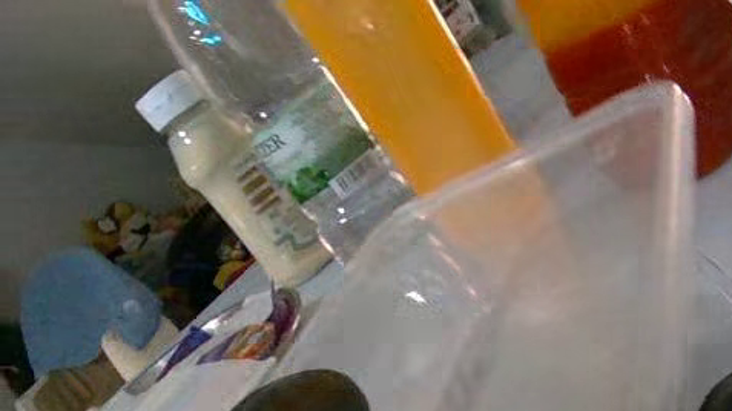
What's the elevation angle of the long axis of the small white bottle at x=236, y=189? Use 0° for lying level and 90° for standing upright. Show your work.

Ends: upper x=154, y=85; lower x=307, y=279
Axis, lower to upper (right, down, forward): [-0.56, -0.81, -0.16]
Up: [-0.57, -0.79, -0.24]
Result: 85°.

